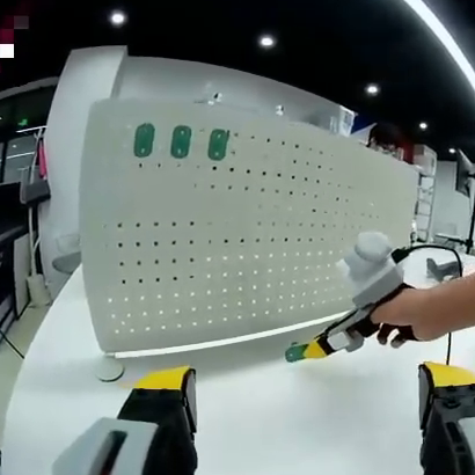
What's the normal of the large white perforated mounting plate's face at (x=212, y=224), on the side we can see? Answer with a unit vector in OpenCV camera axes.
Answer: x=0.34, y=0.20, z=-0.92
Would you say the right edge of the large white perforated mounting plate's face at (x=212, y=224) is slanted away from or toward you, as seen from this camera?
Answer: Away.
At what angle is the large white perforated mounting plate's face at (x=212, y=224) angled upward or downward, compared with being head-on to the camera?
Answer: 9° down.
